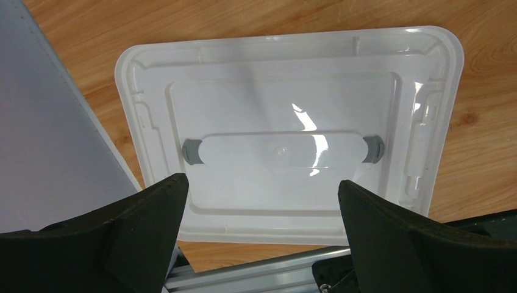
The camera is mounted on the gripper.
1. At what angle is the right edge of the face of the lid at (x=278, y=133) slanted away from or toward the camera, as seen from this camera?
toward the camera by 3 degrees
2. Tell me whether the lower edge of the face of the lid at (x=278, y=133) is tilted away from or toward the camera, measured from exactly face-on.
away from the camera
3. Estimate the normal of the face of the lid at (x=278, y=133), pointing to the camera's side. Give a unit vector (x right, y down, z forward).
x=-0.12, y=0.41, z=-0.90
